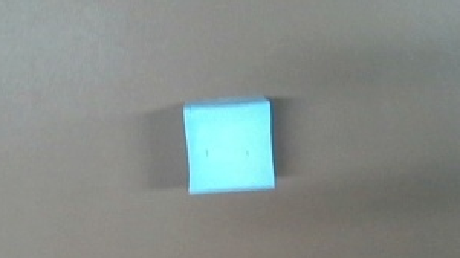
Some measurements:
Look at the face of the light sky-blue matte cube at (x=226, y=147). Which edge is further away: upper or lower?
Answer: Lower
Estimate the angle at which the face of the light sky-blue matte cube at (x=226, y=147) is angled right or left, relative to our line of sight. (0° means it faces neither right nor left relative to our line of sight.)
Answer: Right by 3 degrees
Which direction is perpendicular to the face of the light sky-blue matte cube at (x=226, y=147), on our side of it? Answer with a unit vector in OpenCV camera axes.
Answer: x=0.06, y=0.13, z=-0.99
